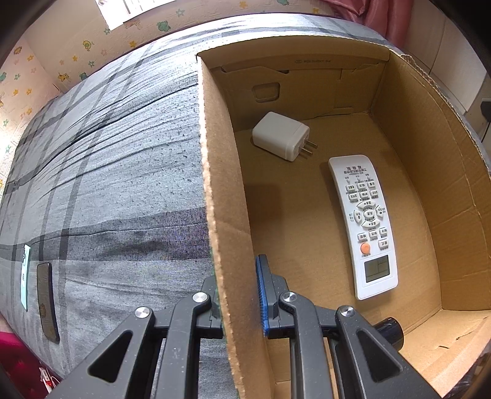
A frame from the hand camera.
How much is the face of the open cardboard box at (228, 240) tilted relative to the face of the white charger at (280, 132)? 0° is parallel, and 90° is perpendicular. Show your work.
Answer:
Normal (right, down, forward): (0.92, -0.29, -0.28)
Other normal: (-0.15, -0.35, -0.92)
Result: 77 degrees
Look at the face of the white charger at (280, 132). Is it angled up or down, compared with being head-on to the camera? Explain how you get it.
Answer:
Normal (right, down, forward): (-0.15, -0.35, -0.92)
Result: Up
